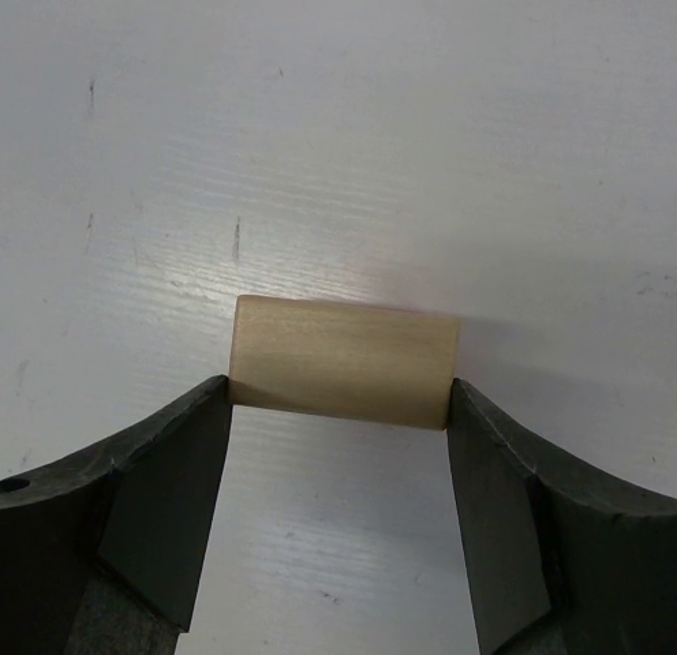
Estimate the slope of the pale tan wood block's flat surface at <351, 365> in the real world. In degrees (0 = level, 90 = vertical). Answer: 1 degree.
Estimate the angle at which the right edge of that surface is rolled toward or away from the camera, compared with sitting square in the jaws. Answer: Toward the camera by 3 degrees.
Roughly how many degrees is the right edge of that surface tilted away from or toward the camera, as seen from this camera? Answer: Toward the camera by 5 degrees.
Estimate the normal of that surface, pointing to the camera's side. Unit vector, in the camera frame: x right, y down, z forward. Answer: [-0.11, 0.04, -0.99]
